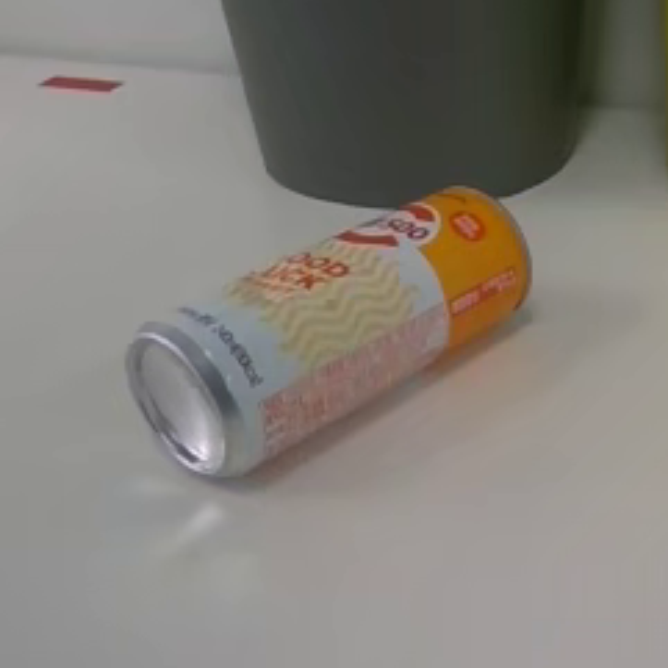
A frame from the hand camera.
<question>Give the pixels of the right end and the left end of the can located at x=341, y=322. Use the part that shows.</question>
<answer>x=518, y=225 and x=151, y=427</answer>
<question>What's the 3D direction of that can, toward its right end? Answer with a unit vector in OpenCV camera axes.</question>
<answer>x=0.73, y=-0.42, z=0.54</answer>
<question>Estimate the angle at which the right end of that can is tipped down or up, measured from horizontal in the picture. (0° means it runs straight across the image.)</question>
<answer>up by 29 degrees</answer>
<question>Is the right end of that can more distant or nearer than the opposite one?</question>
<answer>more distant</answer>
